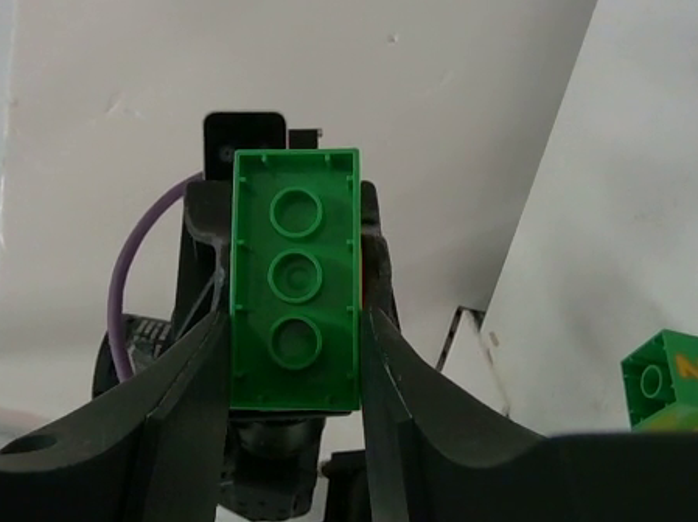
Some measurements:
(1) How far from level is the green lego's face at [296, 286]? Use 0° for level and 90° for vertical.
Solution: 81°
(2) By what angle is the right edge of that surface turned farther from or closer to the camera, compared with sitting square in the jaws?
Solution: closer by 2°
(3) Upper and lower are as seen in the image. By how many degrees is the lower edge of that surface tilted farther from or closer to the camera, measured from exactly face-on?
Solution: closer by 12°
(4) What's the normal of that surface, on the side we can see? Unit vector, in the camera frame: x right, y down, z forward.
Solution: (0.00, -0.24, -0.97)
